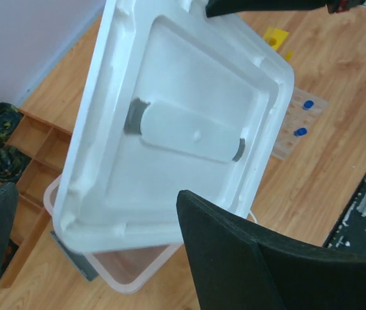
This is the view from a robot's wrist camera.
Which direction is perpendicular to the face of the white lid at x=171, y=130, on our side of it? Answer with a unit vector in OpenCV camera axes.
(0.80, 0.23, -0.55)
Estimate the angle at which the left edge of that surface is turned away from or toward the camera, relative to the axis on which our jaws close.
38° toward
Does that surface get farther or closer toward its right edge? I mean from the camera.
farther
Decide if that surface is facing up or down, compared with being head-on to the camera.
down
